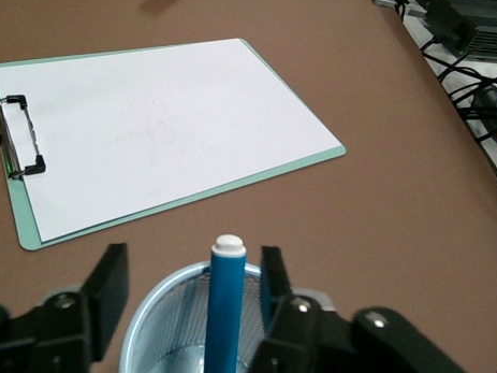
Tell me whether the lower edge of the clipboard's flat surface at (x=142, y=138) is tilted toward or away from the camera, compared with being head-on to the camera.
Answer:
toward the camera
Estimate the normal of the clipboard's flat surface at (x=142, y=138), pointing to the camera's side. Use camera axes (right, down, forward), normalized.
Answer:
[0.25, -0.63, -0.73]
